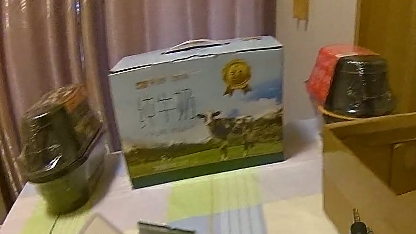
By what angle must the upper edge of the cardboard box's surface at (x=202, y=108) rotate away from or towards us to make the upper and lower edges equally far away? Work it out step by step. Normal (right, down, forward): [0.03, 0.33, -0.94]
Result: Turn it 18° away from us
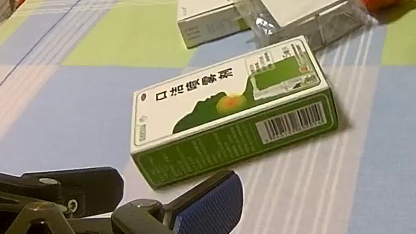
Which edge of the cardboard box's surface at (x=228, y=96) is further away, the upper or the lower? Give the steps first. Normal (right, down, forward): [-0.34, -0.71, -0.62]
Result: Upper
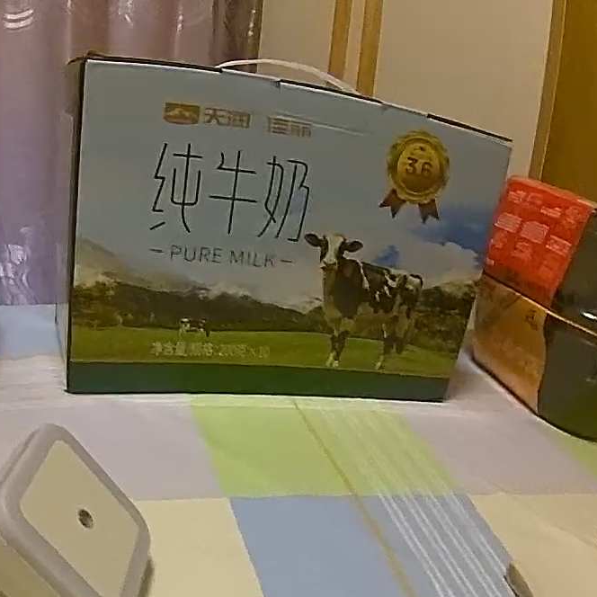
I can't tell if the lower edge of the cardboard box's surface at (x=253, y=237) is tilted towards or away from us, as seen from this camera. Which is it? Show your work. Normal (right, down, forward): [0.39, 0.32, -0.86]
Result: Away
